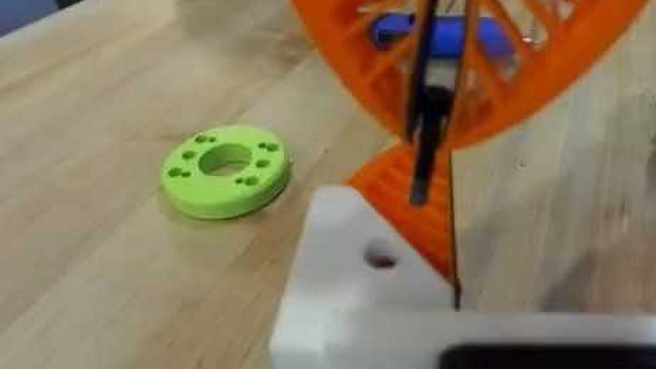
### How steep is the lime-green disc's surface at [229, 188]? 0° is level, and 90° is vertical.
1°.

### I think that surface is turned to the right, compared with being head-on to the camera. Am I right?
No.

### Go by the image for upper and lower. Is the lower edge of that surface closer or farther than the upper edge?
Closer.

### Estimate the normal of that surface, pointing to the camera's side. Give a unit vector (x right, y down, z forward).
x=-0.10, y=-0.72, z=-0.69

